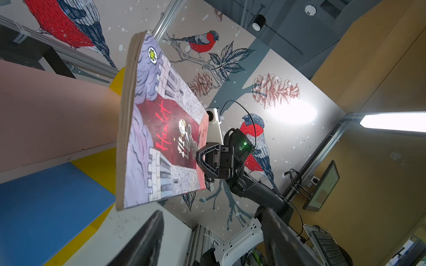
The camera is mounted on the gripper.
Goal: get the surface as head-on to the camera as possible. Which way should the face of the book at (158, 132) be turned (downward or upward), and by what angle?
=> Turn it 5 deg down.
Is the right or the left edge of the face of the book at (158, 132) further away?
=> Right.
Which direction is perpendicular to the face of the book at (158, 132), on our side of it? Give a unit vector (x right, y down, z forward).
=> [0.97, -0.05, -0.22]
